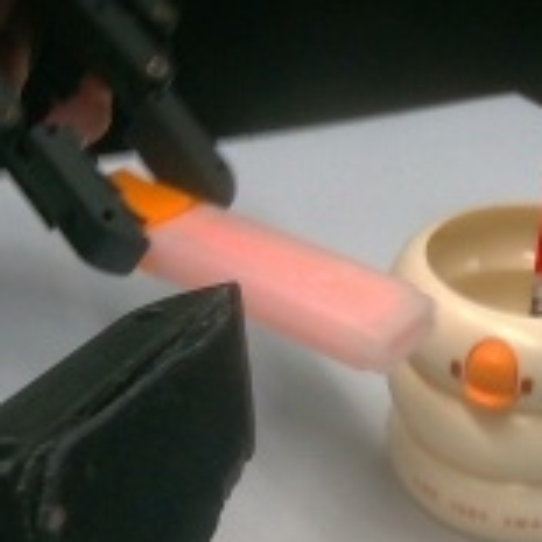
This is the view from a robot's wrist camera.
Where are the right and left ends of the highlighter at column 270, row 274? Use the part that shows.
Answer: column 420, row 346 and column 102, row 193
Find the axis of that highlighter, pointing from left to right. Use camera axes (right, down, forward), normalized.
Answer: [0.69, 0.35, -0.63]
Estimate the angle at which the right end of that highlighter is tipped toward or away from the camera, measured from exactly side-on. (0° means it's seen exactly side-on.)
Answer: 41° toward
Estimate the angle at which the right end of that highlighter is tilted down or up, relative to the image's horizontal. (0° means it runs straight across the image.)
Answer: 26° down
